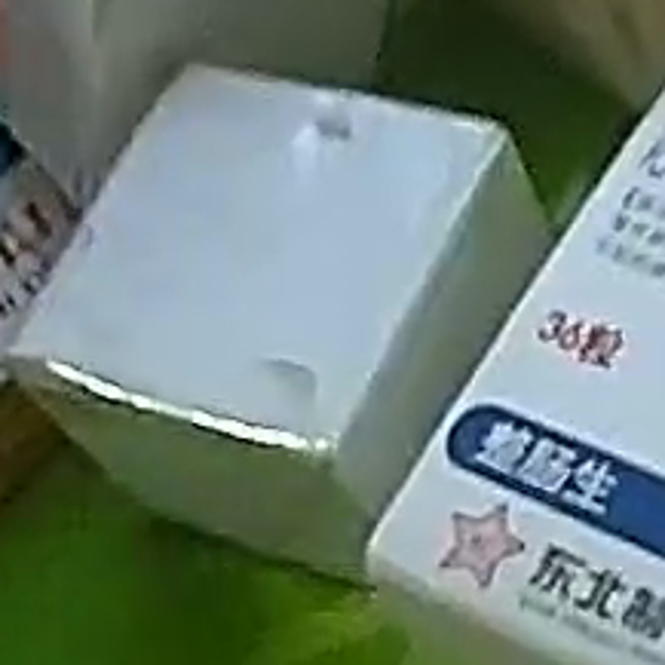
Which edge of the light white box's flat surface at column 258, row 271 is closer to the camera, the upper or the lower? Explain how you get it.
Normal (right, down, forward): x=-0.36, y=-0.52, z=-0.78
Result: Lower.
